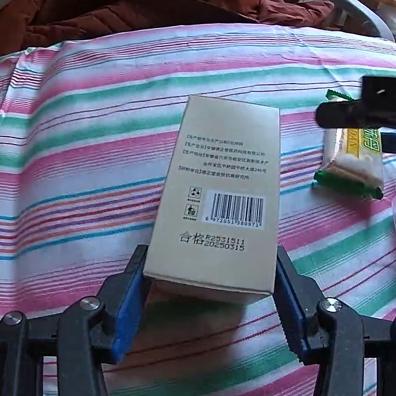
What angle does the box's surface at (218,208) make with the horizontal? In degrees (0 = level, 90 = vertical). 8°
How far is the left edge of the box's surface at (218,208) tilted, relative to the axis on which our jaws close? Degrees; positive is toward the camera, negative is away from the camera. -2
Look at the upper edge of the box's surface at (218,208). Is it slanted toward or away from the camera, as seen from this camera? away from the camera
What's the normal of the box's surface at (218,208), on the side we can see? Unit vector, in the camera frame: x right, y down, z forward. x=-0.05, y=-0.41, z=-0.91
